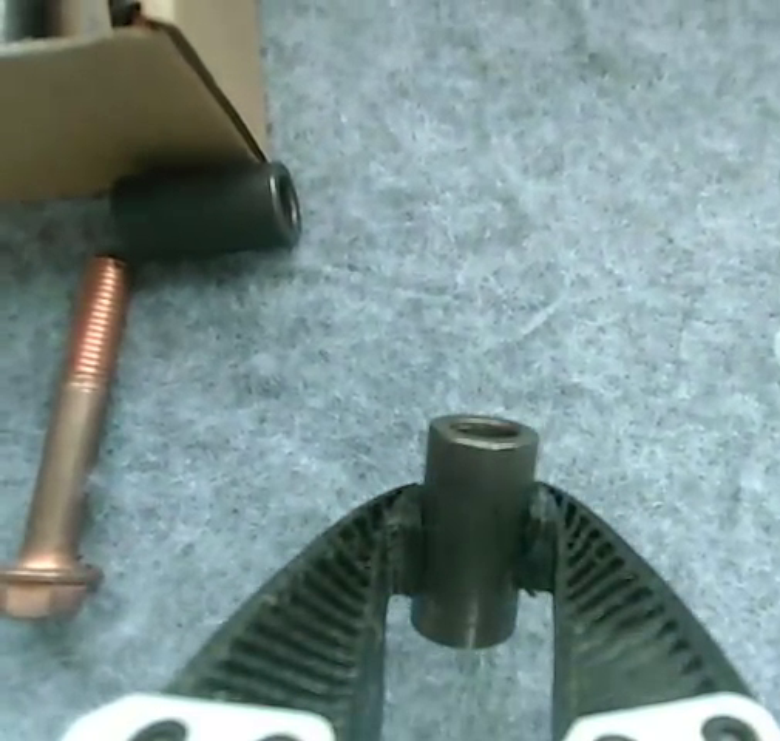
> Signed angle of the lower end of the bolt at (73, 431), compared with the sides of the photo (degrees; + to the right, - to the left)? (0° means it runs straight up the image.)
-12
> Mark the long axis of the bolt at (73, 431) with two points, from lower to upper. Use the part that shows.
(34, 618) and (112, 258)
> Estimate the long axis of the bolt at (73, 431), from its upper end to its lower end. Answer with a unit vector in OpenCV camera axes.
(-0.10, 0.96, -0.26)
